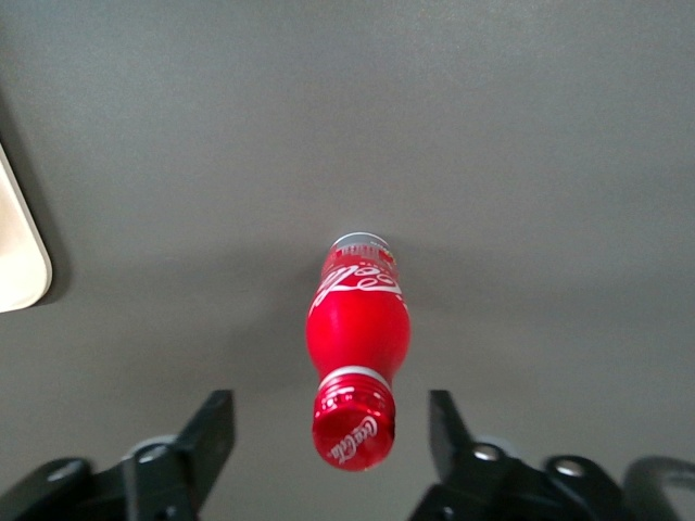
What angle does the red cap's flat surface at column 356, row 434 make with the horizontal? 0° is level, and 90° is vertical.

6°

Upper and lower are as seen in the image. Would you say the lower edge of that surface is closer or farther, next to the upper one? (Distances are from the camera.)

farther

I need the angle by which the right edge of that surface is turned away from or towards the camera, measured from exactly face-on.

towards by 1°

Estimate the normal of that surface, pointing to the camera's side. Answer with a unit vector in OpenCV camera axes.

x=-0.04, y=0.18, z=-0.98

